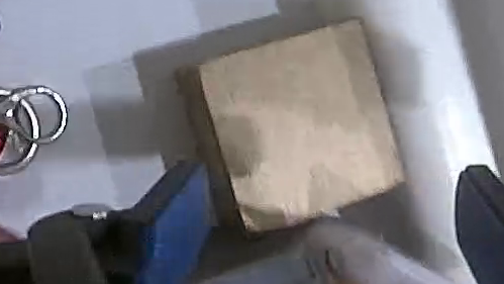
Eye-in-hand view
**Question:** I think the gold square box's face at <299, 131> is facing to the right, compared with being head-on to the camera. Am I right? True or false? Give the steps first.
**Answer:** Normal (right, down, forward): [0.19, -0.10, -0.98]
Result: true

